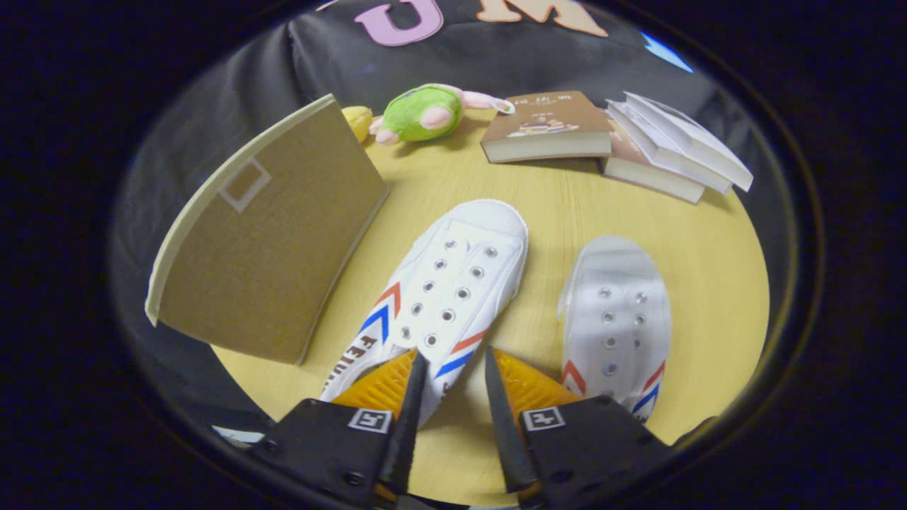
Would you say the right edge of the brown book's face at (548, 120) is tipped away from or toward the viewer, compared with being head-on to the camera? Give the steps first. Normal (right, down, forward): x=-0.44, y=-0.54, z=-0.72
Result: Toward.
